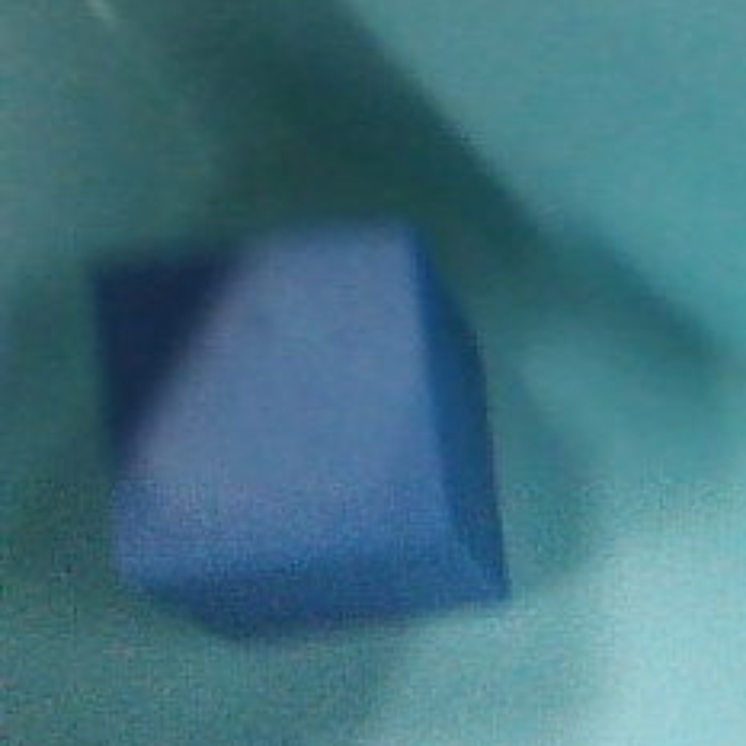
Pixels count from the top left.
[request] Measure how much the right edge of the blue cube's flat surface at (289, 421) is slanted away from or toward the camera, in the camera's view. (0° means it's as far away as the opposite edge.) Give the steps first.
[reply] Normal (right, down, forward): [-0.24, -0.32, -0.92]
Result: 17 degrees toward the camera.
